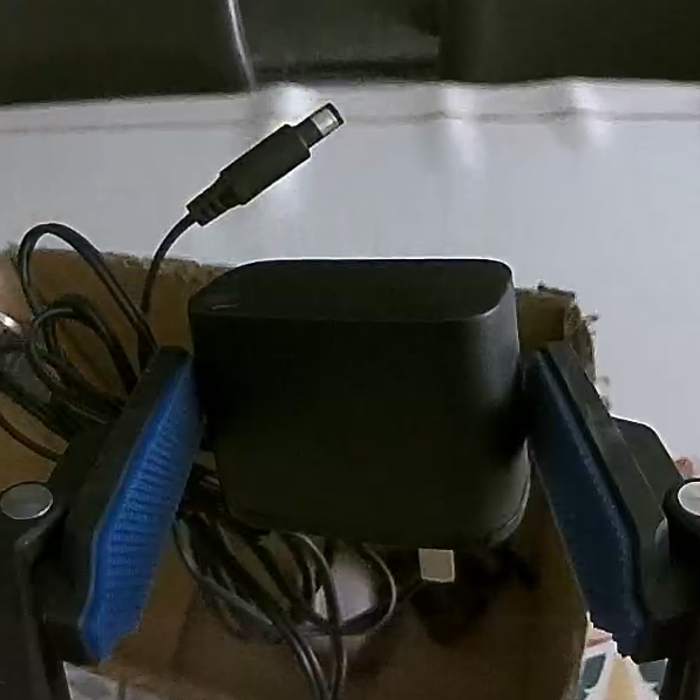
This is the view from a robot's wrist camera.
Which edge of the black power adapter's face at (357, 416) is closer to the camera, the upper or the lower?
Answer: The upper edge.
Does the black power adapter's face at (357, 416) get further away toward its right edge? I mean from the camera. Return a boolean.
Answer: False
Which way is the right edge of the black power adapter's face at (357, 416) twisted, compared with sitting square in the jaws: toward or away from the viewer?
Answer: Toward the viewer.
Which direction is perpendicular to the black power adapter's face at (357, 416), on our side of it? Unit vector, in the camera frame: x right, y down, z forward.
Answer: (-0.27, 0.41, -0.87)
